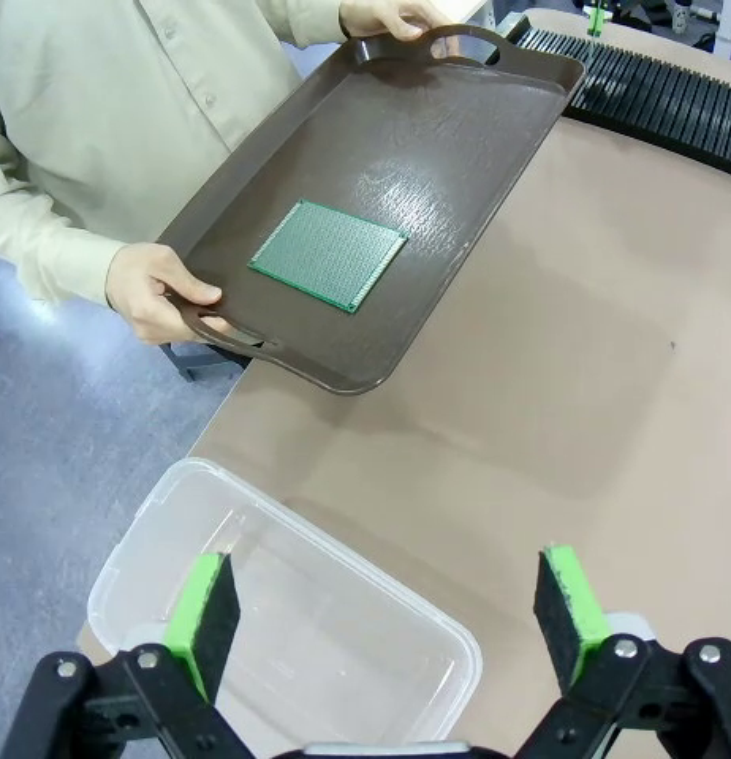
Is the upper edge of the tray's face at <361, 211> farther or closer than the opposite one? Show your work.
Normal (right, down, forward): x=-0.29, y=-0.38, z=-0.88
Result: Farther
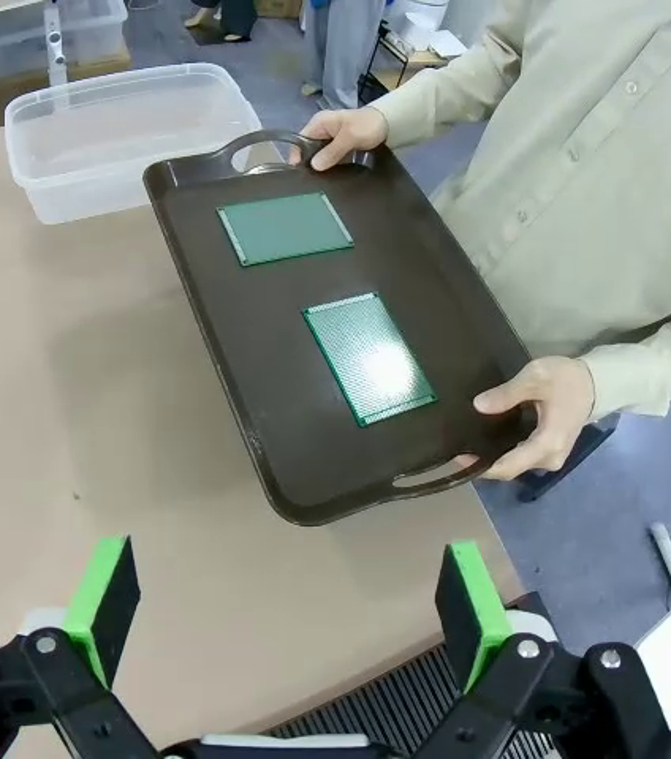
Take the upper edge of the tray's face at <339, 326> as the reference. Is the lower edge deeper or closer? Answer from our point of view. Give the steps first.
Normal (right, down, forward): x=0.24, y=-0.47, z=-0.85
Result: Closer
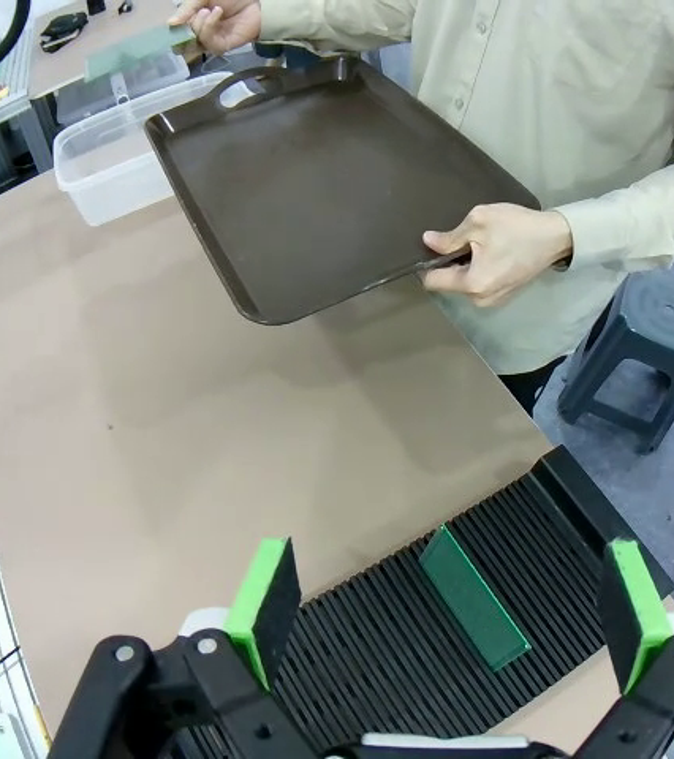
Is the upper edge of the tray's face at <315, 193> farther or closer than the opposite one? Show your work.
Normal (right, down, forward): x=-0.05, y=-0.57, z=-0.82
Result: Farther
